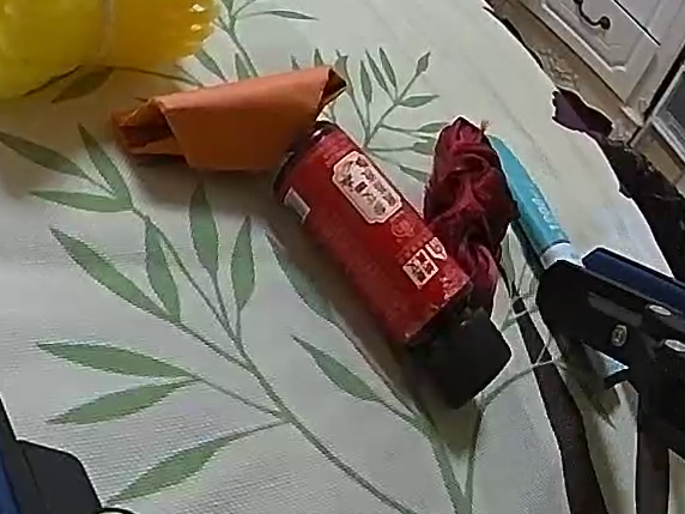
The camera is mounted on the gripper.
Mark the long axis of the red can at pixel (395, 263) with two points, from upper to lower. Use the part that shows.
(296, 145) and (483, 388)
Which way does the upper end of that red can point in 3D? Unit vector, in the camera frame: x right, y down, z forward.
x=-0.65, y=-0.75, z=0.08
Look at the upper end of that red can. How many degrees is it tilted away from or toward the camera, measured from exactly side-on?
1 degree away from the camera
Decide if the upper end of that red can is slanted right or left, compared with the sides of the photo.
left
